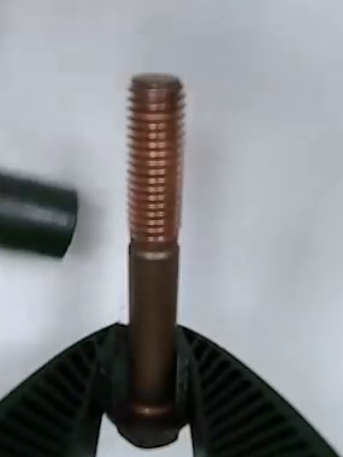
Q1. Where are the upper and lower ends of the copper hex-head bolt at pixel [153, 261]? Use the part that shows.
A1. [156, 74] and [151, 446]

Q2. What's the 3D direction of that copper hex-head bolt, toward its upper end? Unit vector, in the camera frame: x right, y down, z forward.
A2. (0.03, -0.95, -0.32)

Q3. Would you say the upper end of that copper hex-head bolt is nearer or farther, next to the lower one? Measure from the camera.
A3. nearer

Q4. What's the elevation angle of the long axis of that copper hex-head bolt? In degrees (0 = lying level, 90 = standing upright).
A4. 4 deg

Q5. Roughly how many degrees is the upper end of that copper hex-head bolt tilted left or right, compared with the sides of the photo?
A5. 1 deg right

